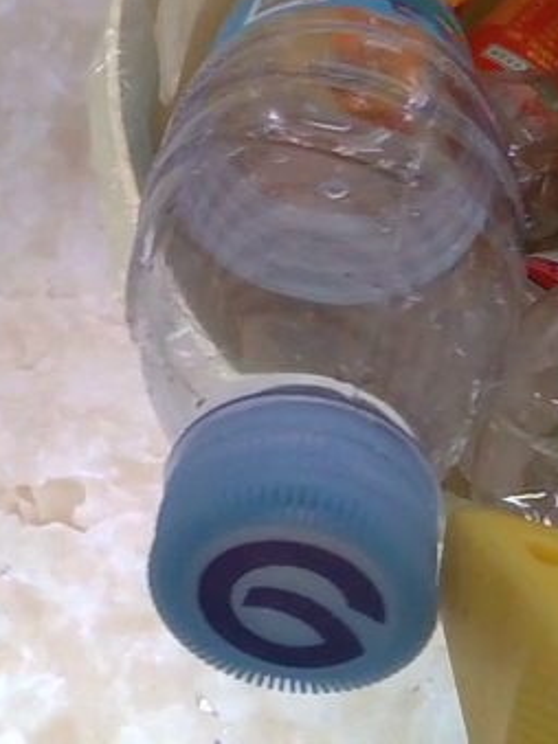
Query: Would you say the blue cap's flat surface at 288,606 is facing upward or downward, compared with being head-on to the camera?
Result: Down.
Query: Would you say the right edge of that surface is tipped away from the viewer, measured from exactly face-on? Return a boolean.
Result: False
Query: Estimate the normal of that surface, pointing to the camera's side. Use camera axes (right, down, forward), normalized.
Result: (-0.10, 0.60, -0.80)
